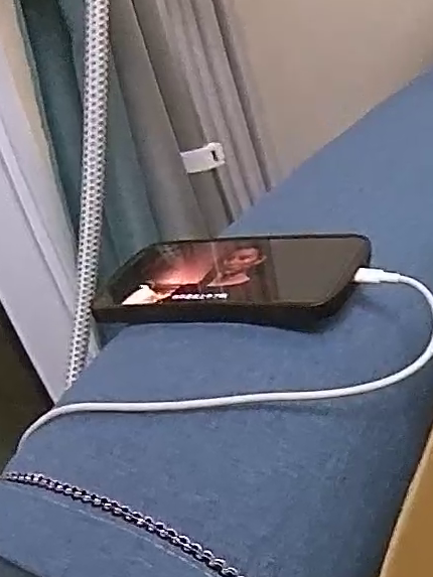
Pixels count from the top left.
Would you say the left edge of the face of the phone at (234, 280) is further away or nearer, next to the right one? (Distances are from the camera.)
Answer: further away
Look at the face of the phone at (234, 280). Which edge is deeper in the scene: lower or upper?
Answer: upper
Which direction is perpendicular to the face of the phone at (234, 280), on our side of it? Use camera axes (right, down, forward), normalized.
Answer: [-0.28, -0.84, -0.47]
